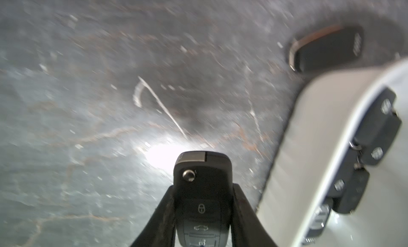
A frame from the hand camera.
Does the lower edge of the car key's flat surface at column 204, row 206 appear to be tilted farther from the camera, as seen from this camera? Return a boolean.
True
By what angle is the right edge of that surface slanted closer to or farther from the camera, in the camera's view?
Closer by 2 degrees.
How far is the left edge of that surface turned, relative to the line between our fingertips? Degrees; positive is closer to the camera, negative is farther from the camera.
-2
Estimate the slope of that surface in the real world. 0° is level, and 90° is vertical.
10 degrees.
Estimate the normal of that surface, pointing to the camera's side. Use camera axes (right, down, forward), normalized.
x=-0.03, y=0.29, z=-0.96
